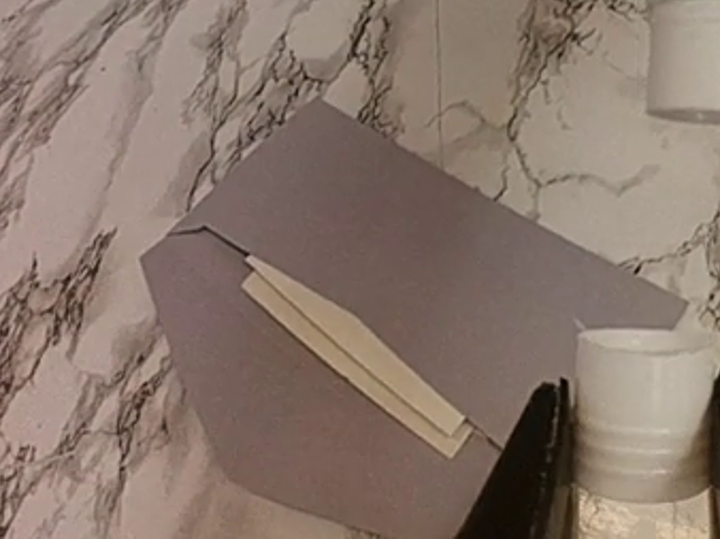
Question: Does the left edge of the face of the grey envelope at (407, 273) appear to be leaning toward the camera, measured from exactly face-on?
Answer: No

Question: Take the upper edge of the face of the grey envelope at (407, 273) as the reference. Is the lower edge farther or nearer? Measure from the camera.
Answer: Nearer

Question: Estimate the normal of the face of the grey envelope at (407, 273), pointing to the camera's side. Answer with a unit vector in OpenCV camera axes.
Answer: [-0.31, -0.41, -0.85]

